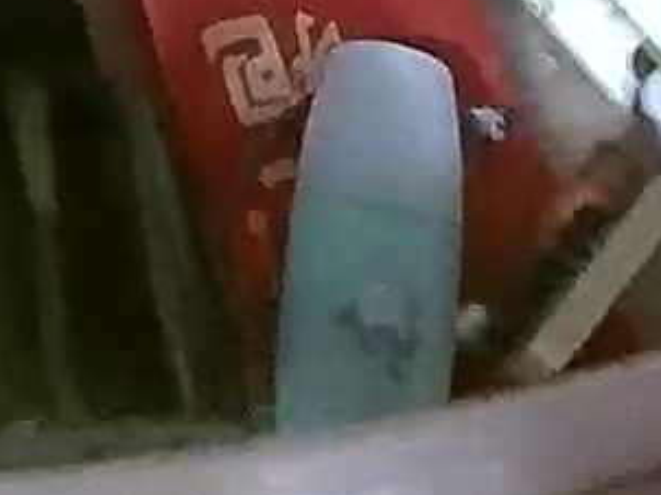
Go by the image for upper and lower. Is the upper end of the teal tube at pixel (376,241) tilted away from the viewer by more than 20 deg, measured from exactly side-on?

Yes.

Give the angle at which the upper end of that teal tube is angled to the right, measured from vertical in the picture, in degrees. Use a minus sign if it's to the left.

4

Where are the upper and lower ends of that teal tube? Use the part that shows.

(391,38) and (359,443)

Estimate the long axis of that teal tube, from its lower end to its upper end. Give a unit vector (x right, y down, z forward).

[0.08, -0.87, 0.48]

